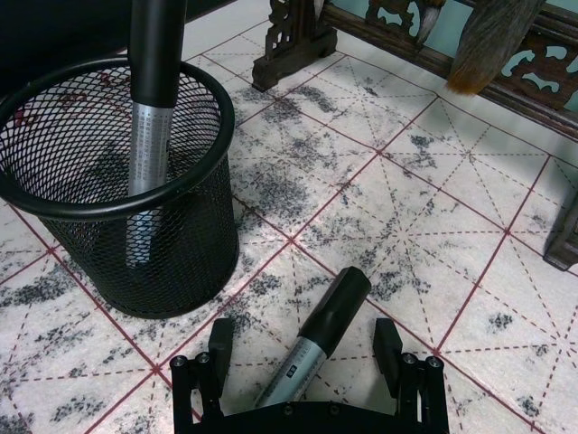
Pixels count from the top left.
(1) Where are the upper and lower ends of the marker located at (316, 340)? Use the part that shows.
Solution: (361, 271) and (266, 416)
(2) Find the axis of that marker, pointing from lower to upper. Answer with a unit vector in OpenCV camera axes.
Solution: (0.58, -0.66, 0.48)
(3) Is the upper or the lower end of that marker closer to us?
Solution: Lower
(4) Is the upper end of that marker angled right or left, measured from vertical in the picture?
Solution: Right
